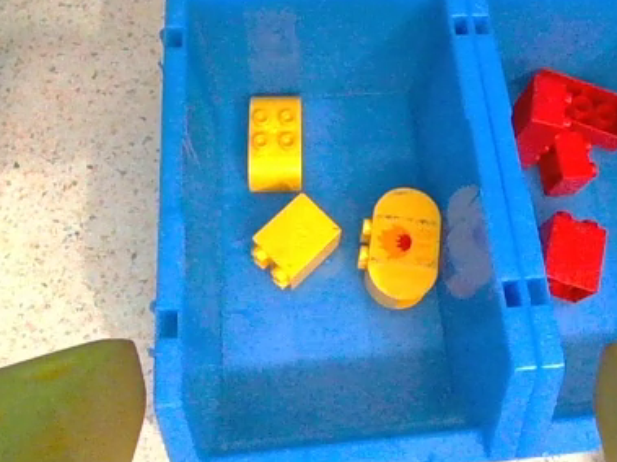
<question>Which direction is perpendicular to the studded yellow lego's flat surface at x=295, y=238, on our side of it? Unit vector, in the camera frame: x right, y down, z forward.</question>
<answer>[0.00, -0.26, -0.97]</answer>
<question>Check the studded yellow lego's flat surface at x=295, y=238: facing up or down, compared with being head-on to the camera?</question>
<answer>up</answer>
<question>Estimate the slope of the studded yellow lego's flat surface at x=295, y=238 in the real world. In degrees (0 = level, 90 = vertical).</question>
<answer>2 deg</answer>
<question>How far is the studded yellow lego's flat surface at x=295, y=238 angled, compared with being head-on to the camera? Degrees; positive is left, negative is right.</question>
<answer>1</answer>
